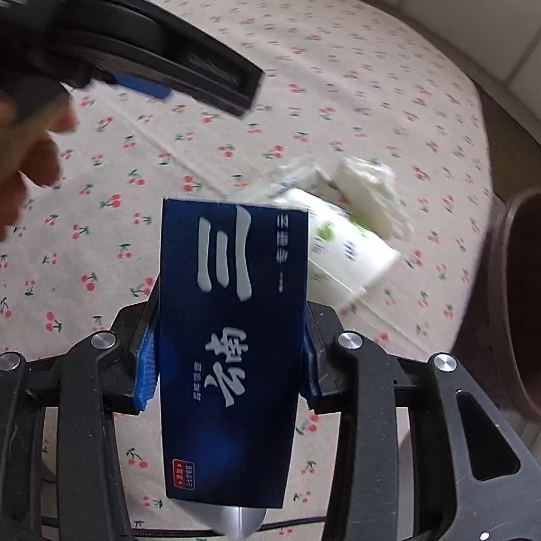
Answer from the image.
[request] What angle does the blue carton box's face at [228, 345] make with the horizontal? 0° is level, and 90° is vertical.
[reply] 19°.
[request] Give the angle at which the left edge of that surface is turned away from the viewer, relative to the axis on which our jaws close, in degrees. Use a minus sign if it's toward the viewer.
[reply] 2
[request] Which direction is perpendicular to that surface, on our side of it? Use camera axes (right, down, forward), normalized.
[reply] (0.09, 0.06, -0.99)
